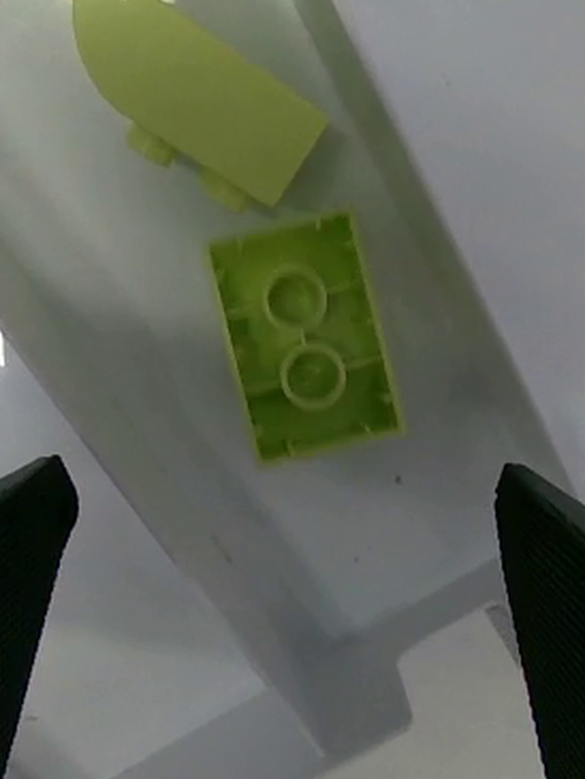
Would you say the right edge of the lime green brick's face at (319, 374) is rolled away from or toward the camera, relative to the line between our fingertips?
away from the camera

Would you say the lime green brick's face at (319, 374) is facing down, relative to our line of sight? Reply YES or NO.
YES

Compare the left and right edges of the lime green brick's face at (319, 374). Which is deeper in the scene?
the right edge

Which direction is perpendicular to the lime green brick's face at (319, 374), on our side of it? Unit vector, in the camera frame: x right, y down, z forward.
[0.14, 0.33, -0.93]

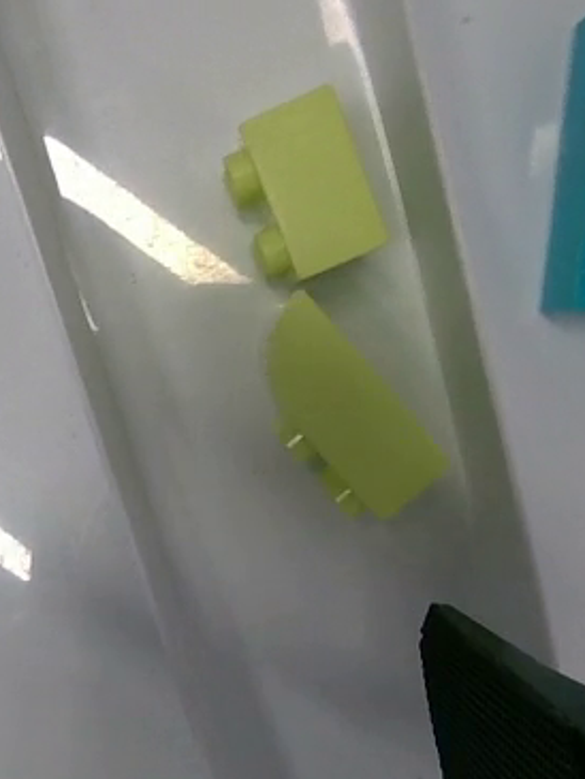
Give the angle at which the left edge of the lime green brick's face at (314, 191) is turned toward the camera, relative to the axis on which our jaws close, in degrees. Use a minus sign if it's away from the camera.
1

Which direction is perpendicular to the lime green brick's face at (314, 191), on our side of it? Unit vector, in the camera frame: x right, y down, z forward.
[0.08, 0.04, -1.00]

